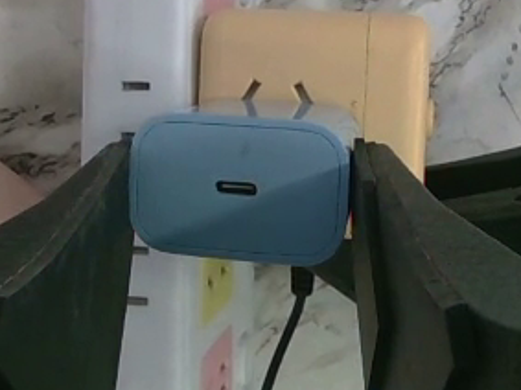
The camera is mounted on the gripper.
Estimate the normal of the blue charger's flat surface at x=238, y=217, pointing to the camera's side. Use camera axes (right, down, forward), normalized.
x=-0.13, y=0.32, z=-0.94
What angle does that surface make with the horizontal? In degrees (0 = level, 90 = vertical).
38 degrees
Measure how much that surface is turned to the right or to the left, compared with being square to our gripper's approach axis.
left by 8 degrees
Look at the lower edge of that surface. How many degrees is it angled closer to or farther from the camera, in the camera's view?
farther by 21 degrees
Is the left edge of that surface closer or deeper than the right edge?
deeper
